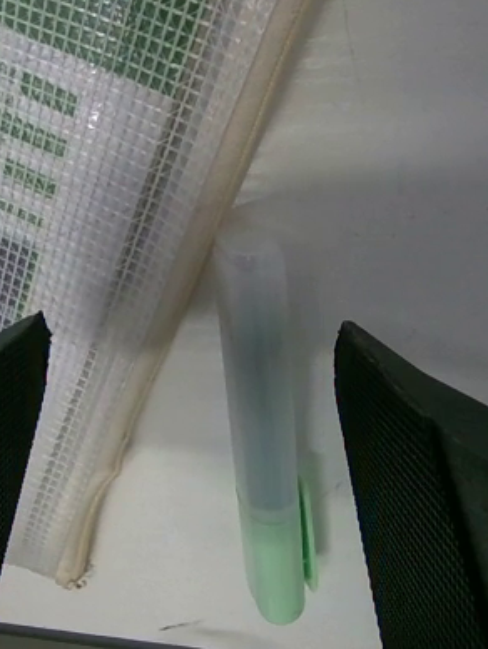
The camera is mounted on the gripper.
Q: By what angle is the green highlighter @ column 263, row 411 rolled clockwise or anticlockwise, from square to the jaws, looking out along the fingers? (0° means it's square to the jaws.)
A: 8° anticlockwise
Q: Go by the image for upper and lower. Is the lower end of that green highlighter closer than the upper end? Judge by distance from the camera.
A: No
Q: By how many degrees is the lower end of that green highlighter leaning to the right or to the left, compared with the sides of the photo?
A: 6° to the right
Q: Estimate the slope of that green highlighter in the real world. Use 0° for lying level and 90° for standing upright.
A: 2°
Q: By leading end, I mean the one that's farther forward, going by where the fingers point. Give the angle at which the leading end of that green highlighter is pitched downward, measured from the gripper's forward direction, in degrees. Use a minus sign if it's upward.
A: -61
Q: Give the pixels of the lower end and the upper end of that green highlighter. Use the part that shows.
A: column 285, row 623 and column 243, row 225
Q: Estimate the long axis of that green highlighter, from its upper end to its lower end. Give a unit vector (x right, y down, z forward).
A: [0.10, 0.88, 0.46]
